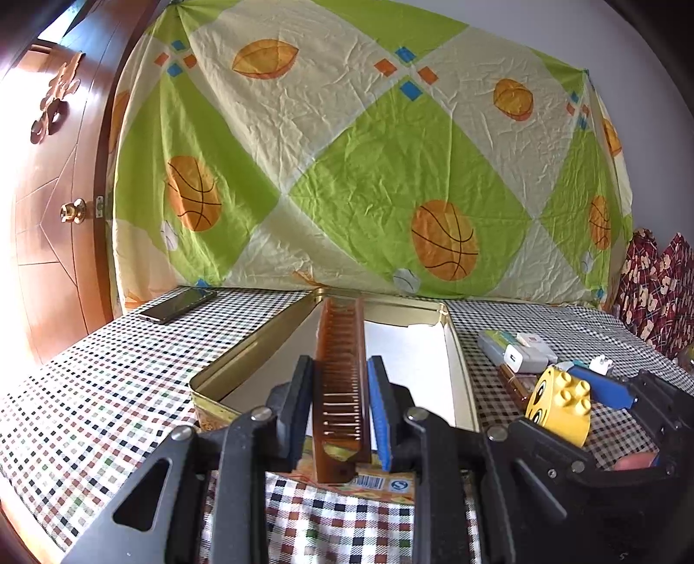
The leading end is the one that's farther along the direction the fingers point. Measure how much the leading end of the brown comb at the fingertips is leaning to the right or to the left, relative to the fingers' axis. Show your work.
Ends: upper (341, 298); lower (339, 484)
Axis, lower to upper (right, down, forward): [-0.01, -0.67, 0.75]
Fingers: [-0.04, -0.21, 0.98]
Result: Right by 1 degree.
